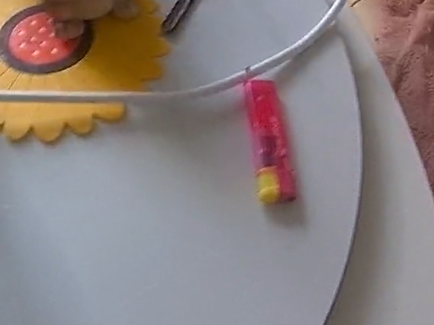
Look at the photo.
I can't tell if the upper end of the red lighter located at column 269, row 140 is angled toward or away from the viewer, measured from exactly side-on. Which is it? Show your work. Ends: upper column 257, row 78; lower column 277, row 203
Axis, lower to upper (right, down, forward): (-0.07, -0.82, 0.57)
Result: away
